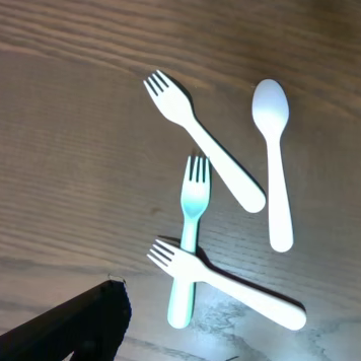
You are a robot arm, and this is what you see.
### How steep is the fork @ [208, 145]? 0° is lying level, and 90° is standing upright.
1°

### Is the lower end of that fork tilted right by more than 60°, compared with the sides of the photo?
no

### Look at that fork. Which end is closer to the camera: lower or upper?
lower

